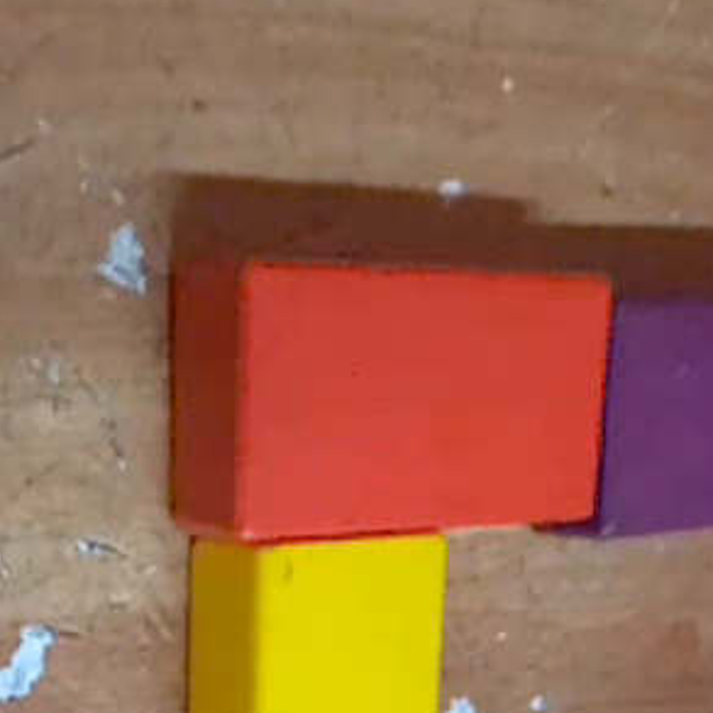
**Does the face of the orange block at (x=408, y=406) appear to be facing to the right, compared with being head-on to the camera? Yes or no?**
yes

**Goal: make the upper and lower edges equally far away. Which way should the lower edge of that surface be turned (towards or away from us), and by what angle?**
turn it towards us by 2 deg

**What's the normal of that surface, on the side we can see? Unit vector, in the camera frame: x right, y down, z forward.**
(0.65, 0.00, -0.76)

